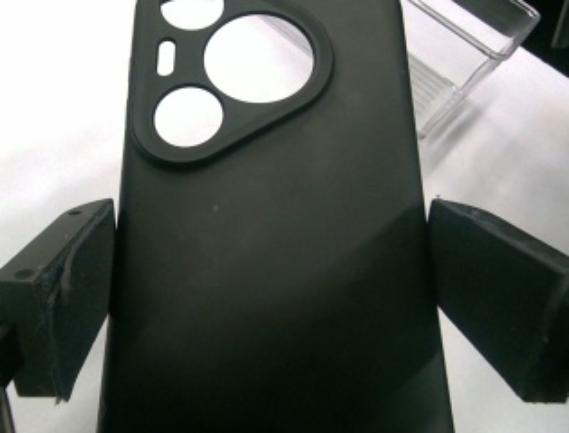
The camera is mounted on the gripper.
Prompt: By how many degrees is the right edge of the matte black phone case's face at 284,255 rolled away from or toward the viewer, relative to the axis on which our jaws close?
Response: 3 degrees toward.

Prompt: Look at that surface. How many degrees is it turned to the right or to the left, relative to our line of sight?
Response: 5 degrees right.

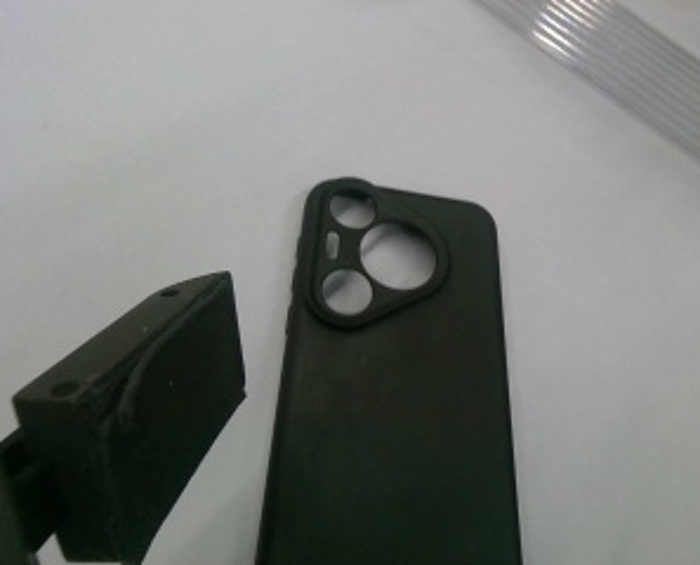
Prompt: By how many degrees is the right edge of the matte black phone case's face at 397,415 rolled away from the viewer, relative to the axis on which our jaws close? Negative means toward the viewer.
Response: 16

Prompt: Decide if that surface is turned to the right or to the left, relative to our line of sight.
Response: Right.

